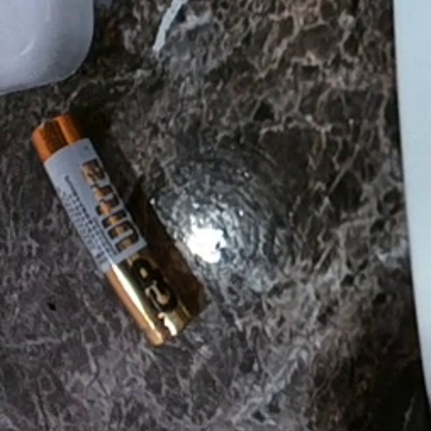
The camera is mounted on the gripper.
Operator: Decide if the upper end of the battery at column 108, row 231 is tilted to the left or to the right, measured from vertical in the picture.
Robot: Left.
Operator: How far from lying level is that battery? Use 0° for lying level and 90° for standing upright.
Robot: 1 degree.
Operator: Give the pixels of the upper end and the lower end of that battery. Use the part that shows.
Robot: column 48, row 121 and column 178, row 334
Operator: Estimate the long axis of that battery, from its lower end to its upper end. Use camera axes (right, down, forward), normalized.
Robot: [-0.55, -0.83, -0.02]
